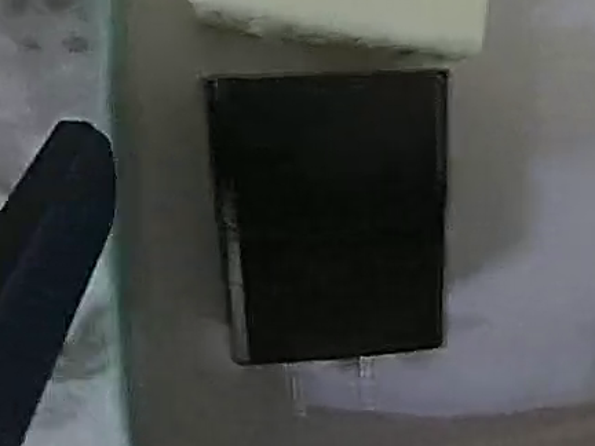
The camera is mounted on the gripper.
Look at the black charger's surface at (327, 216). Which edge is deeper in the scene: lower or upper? The lower edge.
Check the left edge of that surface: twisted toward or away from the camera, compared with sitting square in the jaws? Toward the camera.
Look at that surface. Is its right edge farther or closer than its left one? Farther.
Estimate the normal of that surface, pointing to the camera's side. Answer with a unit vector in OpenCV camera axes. x=0.14, y=0.16, z=-0.98
